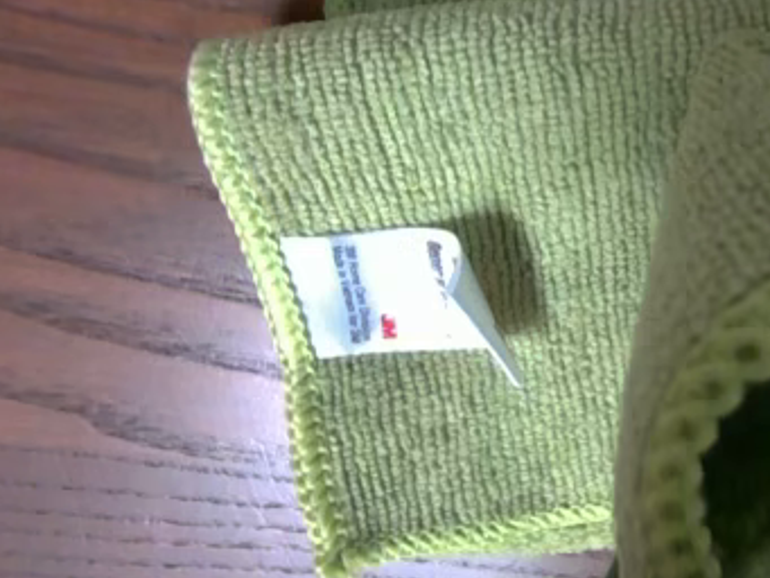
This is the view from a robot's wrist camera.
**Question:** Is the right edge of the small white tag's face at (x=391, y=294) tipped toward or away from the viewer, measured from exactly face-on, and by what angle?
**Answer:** Toward by 15 deg

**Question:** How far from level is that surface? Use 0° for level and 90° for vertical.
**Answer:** 4 deg

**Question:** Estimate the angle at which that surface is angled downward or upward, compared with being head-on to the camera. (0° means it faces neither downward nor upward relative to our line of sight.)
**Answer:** Down by 24 deg

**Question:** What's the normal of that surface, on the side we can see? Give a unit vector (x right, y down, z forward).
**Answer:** x=-0.25, y=0.38, z=-0.89

